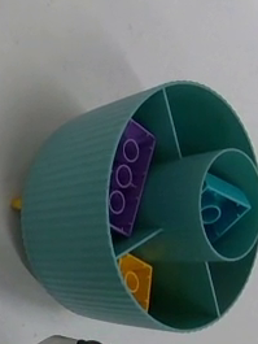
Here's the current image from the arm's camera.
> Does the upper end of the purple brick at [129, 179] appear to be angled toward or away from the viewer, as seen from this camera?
Away from the viewer
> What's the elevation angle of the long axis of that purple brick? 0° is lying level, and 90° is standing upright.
1°
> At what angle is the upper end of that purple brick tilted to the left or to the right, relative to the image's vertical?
12° to the right
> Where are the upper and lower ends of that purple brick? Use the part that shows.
[142, 120] and [117, 234]
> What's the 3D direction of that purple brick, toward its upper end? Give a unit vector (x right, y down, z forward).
(0.16, -0.91, 0.39)
